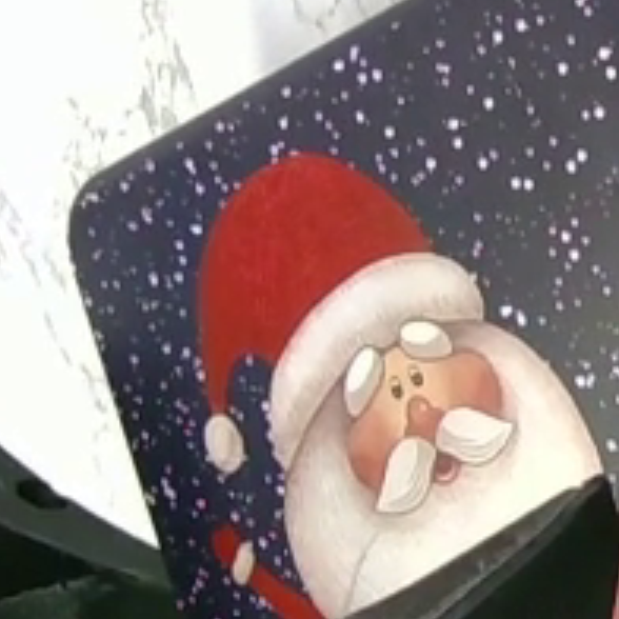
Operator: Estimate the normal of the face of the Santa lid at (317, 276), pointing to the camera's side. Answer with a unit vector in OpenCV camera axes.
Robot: (-0.80, 0.15, -0.59)
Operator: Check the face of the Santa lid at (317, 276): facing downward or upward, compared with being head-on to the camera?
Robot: Down.
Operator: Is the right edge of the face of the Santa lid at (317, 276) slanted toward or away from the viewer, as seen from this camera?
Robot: Toward.
